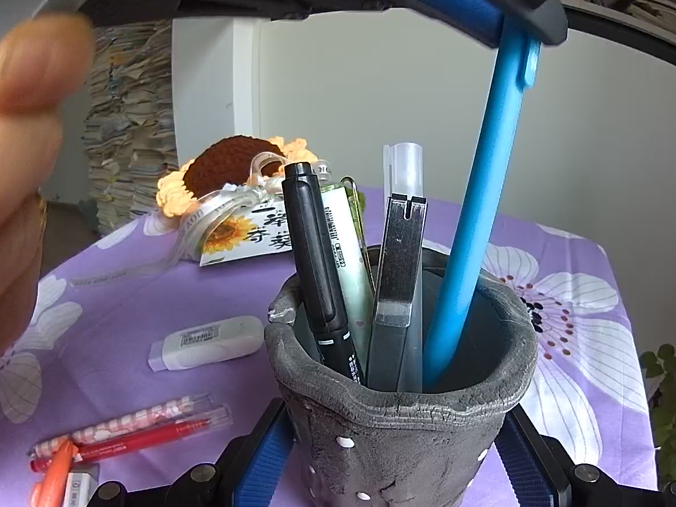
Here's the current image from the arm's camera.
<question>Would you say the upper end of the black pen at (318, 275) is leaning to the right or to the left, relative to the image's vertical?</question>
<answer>left</answer>
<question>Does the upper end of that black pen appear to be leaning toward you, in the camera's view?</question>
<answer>yes</answer>
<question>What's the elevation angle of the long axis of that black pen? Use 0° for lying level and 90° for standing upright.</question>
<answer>68°</answer>
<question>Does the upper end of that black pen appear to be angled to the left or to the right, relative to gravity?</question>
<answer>left</answer>
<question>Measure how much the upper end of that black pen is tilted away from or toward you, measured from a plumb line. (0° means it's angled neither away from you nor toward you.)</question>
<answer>away by 20°</answer>
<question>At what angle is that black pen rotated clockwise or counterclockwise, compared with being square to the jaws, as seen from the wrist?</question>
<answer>CCW by 10°</answer>
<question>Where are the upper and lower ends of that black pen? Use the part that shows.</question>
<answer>(295, 163) and (346, 388)</answer>
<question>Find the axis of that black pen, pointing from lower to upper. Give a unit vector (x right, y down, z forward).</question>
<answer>x=-0.21, y=-0.97, z=-0.15</answer>
